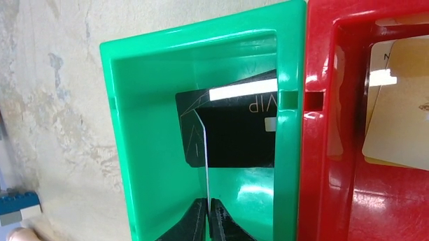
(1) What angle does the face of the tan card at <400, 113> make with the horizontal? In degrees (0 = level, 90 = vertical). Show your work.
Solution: Normal (right, down, forward): (-0.58, 0.14, -0.80)
Up: (-0.57, 0.14, -0.81)
Result: 1 degree
